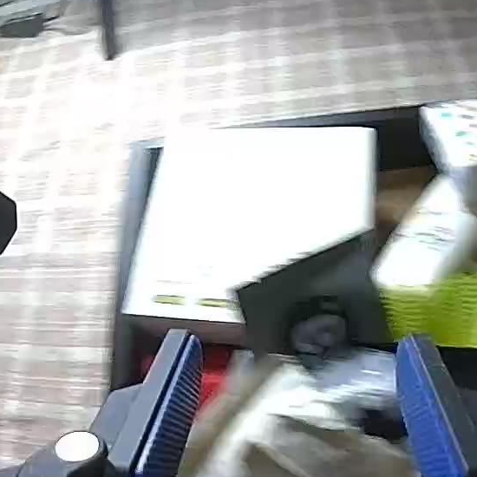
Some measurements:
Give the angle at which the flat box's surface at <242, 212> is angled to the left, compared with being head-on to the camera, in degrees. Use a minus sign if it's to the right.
15
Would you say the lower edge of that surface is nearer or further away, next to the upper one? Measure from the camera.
Nearer.
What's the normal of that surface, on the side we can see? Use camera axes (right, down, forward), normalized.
x=-0.23, y=-0.47, z=-0.85
